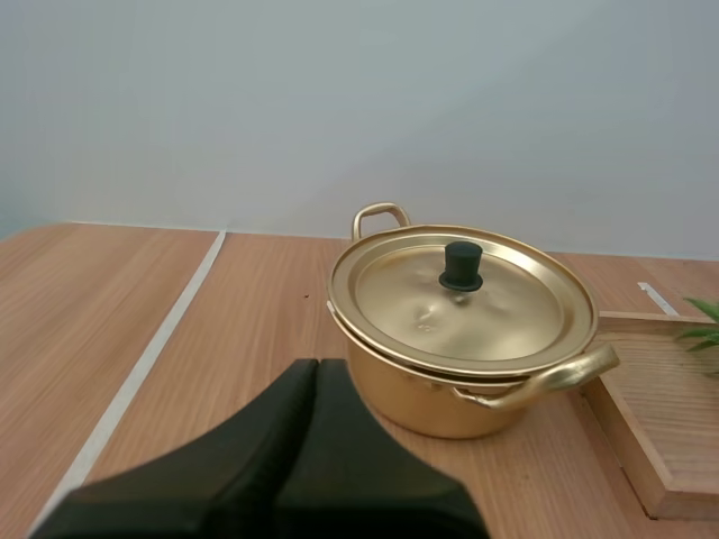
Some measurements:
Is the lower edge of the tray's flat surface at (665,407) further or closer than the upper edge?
closer

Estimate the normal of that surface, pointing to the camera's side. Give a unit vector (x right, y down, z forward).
[0.05, -0.85, -0.52]

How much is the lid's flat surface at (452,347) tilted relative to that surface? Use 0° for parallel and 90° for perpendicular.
1 degree

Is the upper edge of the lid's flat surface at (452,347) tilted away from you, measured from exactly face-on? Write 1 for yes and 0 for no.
1

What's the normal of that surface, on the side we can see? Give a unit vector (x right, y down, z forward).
[0.03, -0.85, -0.52]

